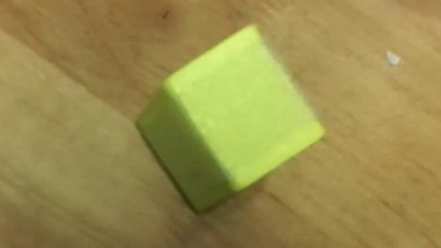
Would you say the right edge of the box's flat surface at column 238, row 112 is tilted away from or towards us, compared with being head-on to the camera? away
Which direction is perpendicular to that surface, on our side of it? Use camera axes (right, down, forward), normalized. x=0.24, y=-0.24, z=-0.94
